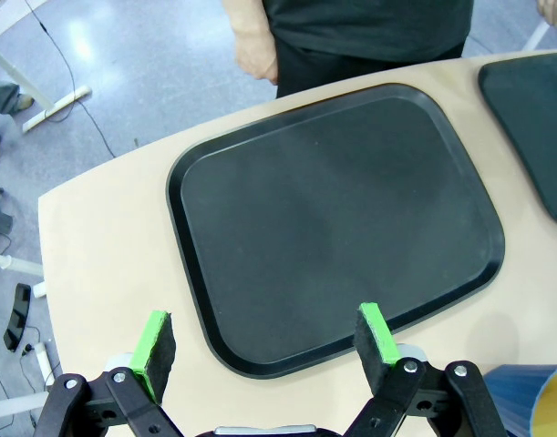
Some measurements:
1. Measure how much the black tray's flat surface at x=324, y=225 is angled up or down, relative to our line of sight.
Up by 15°
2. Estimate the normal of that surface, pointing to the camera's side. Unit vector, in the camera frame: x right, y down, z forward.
[-0.04, -0.28, -0.96]
